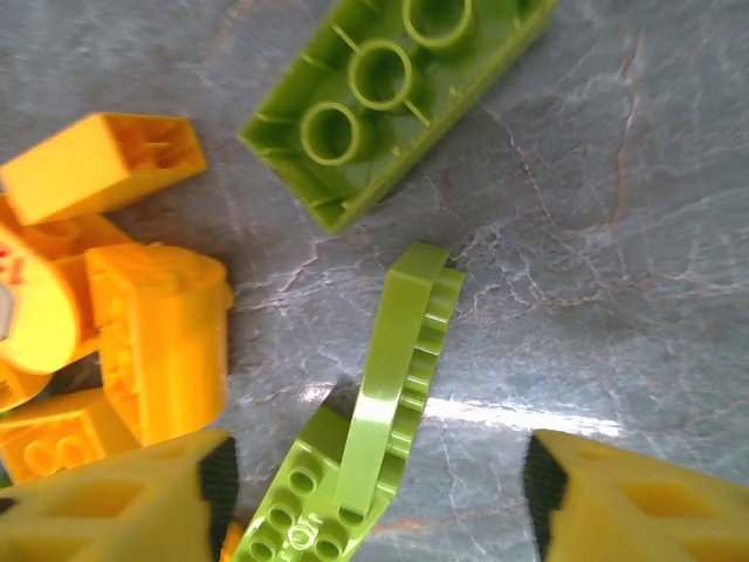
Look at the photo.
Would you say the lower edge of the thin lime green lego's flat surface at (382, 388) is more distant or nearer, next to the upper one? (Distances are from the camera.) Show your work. Normal (right, down, forward): (-0.25, 0.28, -0.93)
Result: More distant
